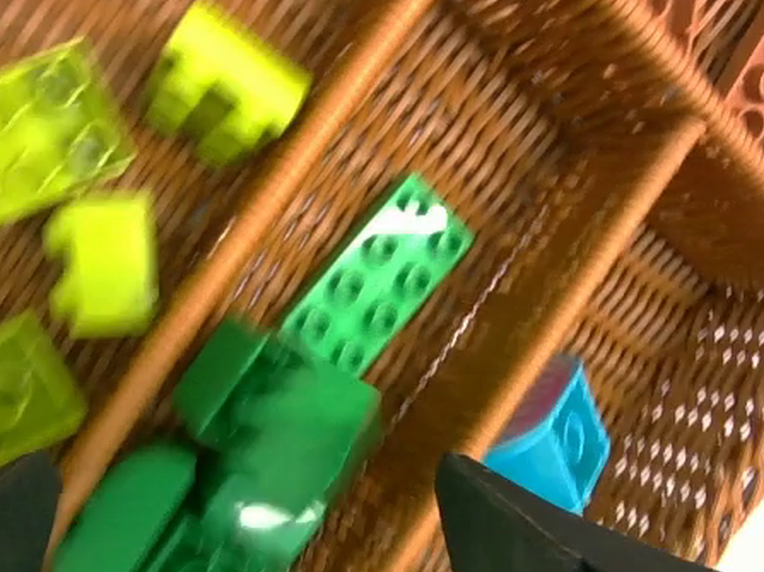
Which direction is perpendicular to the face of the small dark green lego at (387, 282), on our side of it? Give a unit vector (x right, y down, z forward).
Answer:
(0.37, 0.06, -0.93)
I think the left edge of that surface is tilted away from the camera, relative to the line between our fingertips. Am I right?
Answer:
No.
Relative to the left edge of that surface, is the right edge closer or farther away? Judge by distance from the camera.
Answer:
Farther away.
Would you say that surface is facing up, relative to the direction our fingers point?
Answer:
Yes.
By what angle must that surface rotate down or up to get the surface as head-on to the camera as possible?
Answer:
Turn it up by 4 deg.
